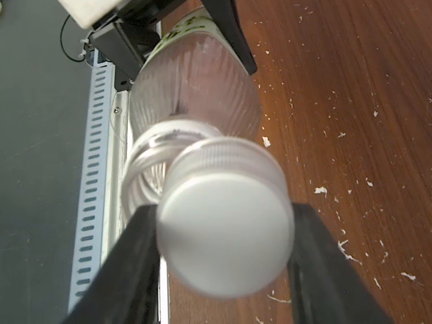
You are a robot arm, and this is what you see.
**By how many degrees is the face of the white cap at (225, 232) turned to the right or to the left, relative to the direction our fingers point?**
2° to the left

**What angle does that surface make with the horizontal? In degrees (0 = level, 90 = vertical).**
44°

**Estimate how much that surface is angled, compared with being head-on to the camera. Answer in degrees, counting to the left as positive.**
0

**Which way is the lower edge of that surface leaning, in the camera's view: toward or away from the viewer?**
away from the viewer

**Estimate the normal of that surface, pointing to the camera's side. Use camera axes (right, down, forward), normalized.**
x=-0.02, y=0.50, z=-0.87

